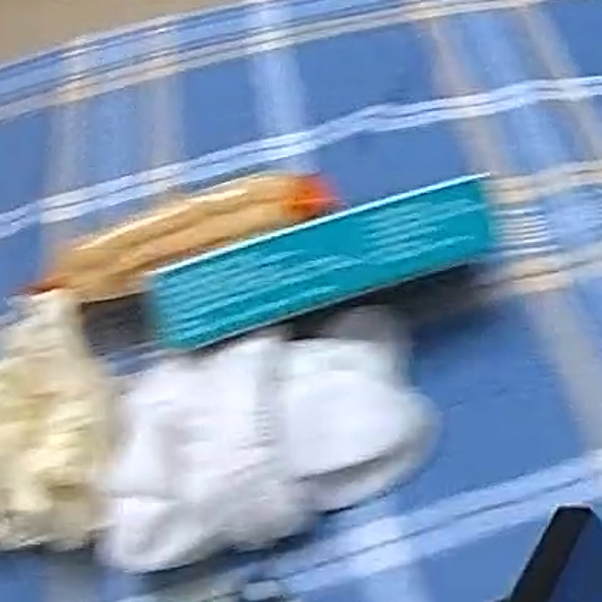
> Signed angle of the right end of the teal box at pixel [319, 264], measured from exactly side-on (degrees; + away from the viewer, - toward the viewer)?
3
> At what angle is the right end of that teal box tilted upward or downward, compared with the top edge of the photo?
18 degrees up.
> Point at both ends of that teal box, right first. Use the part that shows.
[496, 211] and [147, 323]
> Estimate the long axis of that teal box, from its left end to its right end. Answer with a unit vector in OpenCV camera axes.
[0.95, -0.30, 0.01]
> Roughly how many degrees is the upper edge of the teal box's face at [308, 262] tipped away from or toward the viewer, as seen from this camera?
7 degrees away.
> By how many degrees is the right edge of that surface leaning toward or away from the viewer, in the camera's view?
0 degrees.
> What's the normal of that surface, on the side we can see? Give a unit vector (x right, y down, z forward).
[-0.01, -0.07, -1.00]
